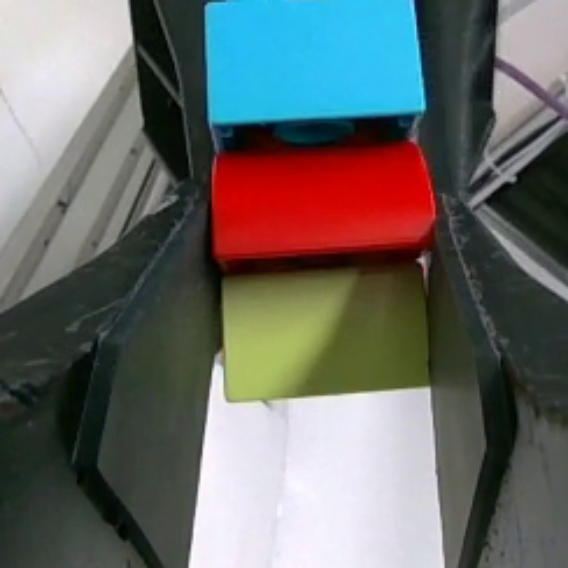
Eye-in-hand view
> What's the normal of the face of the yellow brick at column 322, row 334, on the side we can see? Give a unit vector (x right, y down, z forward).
[-0.01, 0.22, -0.98]
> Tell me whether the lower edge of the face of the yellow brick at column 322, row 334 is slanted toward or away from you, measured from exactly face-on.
away
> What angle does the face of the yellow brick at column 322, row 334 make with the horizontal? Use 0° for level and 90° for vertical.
64 degrees
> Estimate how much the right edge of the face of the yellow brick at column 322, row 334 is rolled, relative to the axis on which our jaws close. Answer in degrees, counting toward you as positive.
-4
